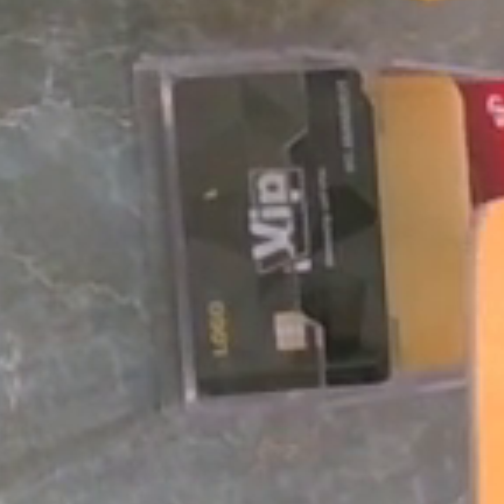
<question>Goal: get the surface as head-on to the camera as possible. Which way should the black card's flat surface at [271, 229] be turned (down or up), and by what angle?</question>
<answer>Turn it down by 3 degrees.</answer>
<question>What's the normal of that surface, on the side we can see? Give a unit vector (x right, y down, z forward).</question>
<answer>[-0.01, -0.04, -1.00]</answer>
